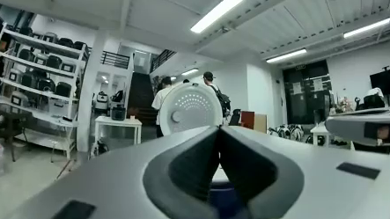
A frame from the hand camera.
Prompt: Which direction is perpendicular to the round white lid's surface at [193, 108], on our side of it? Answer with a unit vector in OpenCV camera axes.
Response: [0.47, 0.01, -0.88]

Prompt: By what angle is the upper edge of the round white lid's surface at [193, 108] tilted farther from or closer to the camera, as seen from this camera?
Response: 1° closer

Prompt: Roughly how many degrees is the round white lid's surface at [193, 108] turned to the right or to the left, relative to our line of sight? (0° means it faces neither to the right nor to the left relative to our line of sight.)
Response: 27° right

